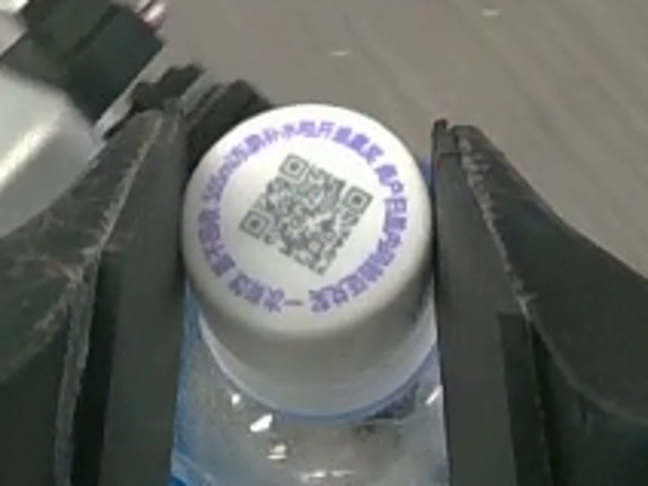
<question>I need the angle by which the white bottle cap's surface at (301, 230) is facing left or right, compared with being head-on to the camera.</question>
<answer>Left by 4°</answer>
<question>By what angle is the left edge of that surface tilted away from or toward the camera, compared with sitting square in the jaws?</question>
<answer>Away from the camera by 2°</answer>
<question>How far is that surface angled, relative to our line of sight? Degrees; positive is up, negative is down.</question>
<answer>21</answer>
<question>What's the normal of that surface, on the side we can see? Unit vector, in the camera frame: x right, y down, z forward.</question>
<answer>x=-0.04, y=-0.35, z=-0.94</answer>
